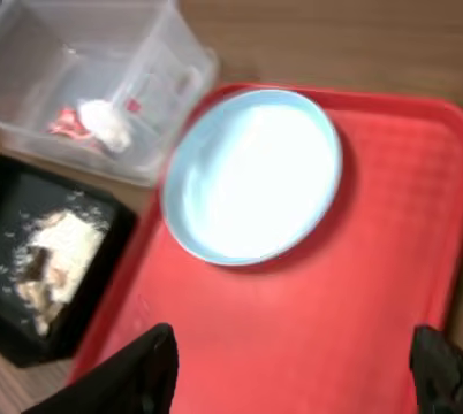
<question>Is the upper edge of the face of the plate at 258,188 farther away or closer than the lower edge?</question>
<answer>Farther away.</answer>
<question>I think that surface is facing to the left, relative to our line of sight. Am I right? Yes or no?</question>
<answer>Yes.</answer>
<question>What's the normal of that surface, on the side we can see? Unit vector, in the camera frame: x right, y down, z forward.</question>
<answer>(-0.47, -0.33, -0.82)</answer>
